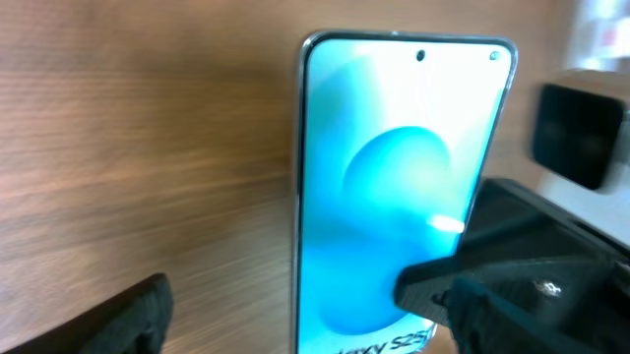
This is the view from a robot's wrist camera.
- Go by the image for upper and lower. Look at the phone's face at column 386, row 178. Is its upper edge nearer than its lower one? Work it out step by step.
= Normal (right, down, forward): (0.32, 0.39, -0.86)
Result: Yes.
